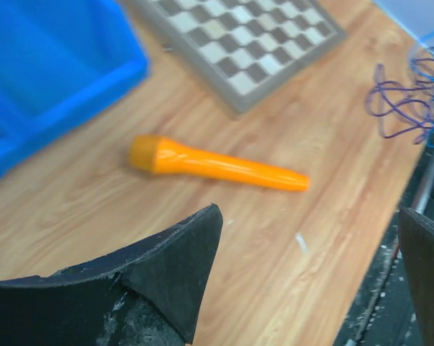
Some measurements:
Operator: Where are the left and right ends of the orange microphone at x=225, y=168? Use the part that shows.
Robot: x=130, y=149 and x=308, y=184
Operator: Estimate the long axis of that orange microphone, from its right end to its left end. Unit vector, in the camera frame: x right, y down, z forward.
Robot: x=-0.97, y=-0.19, z=-0.17
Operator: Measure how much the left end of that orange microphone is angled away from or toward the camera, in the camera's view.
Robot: 12° toward
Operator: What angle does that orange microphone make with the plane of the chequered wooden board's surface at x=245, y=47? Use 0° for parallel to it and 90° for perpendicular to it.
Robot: 5°
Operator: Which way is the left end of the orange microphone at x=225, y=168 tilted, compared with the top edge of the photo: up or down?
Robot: up
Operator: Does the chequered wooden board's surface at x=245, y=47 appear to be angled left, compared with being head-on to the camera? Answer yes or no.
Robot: no
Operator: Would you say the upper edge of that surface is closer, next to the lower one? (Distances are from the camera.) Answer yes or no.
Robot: no
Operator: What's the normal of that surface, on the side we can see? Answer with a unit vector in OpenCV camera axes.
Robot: x=0.13, y=-0.32, z=-0.94
